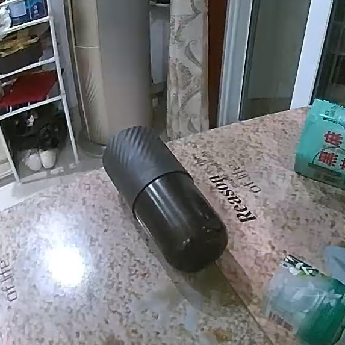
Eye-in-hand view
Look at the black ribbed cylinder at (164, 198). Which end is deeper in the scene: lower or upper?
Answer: upper
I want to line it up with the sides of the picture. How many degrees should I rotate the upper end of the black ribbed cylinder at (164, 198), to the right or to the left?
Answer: turn it 34° right
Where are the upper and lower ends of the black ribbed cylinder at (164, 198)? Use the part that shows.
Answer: (119, 131) and (209, 264)
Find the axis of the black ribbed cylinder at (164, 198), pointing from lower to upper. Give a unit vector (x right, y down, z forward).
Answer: [-0.48, -0.66, 0.58]
